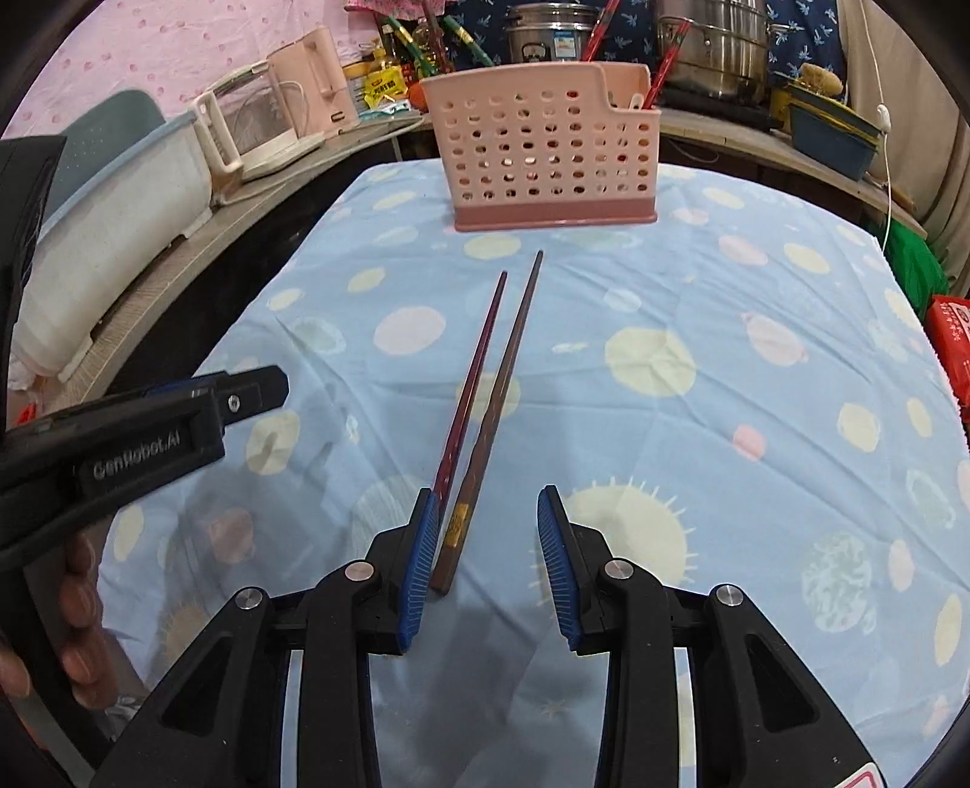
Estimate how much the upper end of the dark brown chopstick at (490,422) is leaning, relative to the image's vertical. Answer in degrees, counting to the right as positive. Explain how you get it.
Ends: upper (540,251); lower (438,593)
Result: 17
